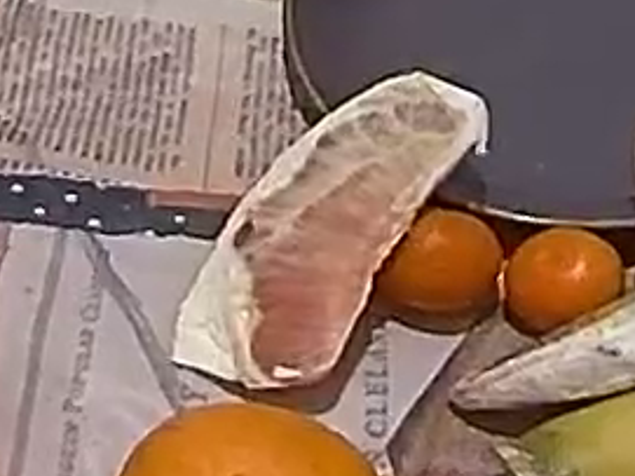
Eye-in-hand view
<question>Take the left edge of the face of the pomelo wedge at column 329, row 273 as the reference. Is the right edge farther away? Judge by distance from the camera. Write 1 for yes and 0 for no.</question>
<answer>0</answer>
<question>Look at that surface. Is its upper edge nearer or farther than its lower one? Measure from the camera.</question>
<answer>farther</answer>
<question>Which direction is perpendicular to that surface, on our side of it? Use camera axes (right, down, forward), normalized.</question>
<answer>[-0.27, -0.47, -0.84]</answer>
